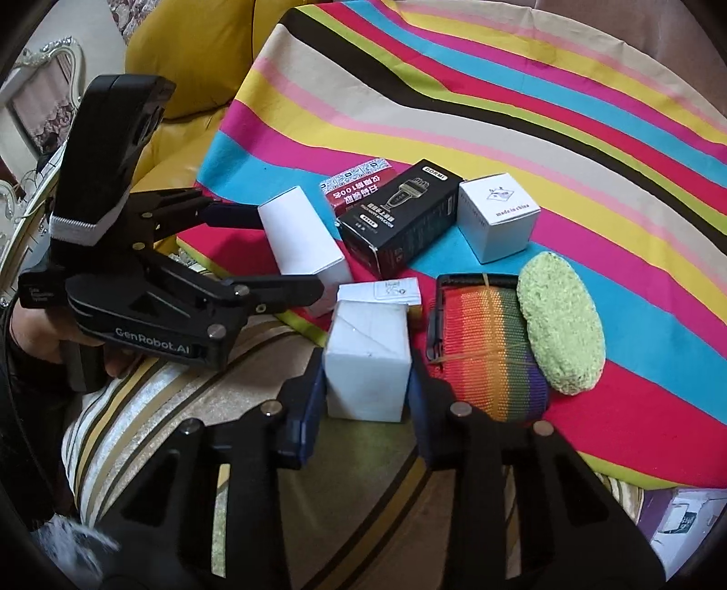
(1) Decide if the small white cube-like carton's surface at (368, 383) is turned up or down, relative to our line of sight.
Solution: Down.
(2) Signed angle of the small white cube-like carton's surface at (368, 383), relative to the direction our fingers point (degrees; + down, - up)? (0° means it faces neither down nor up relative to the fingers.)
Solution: 7
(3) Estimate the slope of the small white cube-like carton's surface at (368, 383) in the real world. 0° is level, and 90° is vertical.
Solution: 52 degrees.
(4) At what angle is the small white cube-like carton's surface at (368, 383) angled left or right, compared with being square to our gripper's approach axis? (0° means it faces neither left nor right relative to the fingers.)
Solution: 5 degrees left.
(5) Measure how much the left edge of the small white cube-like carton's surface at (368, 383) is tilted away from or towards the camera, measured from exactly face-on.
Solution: 7 degrees away.
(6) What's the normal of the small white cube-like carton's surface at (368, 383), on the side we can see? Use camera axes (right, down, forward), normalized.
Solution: [-0.10, 0.41, -0.91]
